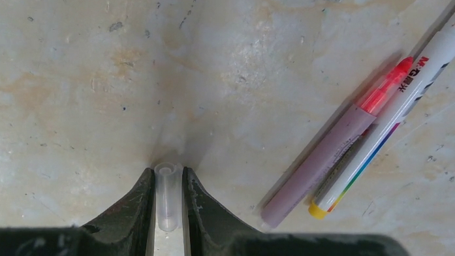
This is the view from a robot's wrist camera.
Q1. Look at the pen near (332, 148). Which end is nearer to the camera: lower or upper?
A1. Upper

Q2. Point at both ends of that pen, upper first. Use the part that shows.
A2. (411, 58) and (265, 222)

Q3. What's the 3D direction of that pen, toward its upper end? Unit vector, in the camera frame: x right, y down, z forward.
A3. [0.51, -0.79, -0.33]

